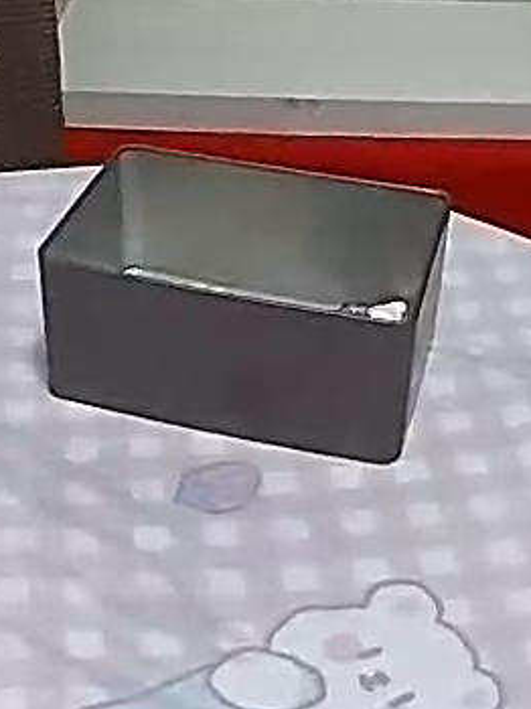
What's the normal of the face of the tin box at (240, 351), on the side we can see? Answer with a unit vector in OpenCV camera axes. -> x=-0.26, y=0.58, z=-0.77
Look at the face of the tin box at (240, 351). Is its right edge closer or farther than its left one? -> Closer
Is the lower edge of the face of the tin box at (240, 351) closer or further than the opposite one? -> Further
